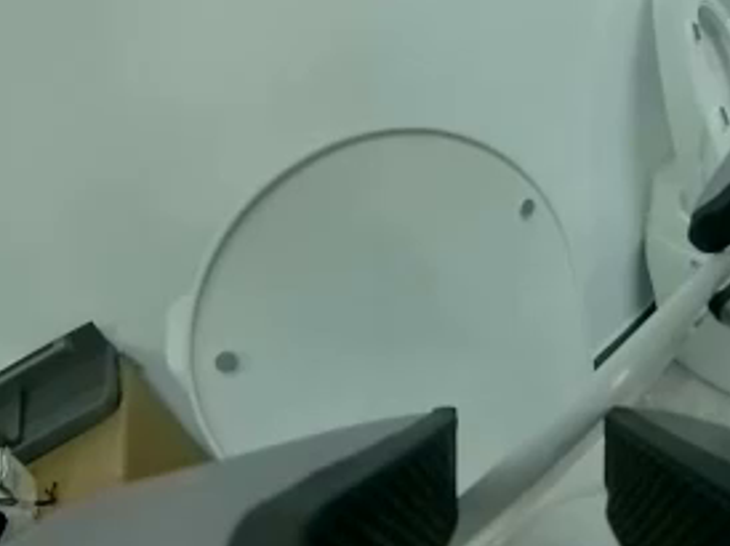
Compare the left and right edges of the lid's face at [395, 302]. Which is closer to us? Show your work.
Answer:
Normal (right, down, forward): (0.33, 0.27, -0.90)
Result: The left edge.
